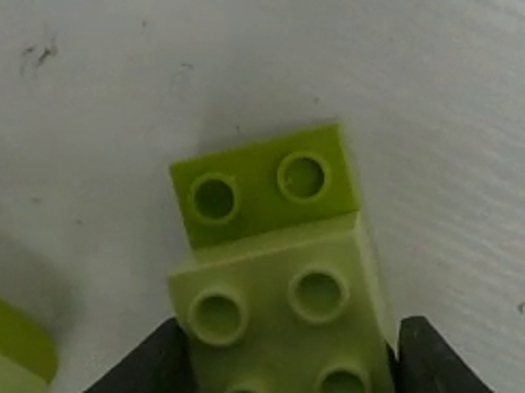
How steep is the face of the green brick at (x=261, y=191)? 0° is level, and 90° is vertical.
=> 9 degrees
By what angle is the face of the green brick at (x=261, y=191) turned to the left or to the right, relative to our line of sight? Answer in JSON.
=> {"direction": "left", "degrees": 5}
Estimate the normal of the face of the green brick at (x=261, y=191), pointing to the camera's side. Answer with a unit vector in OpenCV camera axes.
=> [-0.09, 0.02, -1.00]
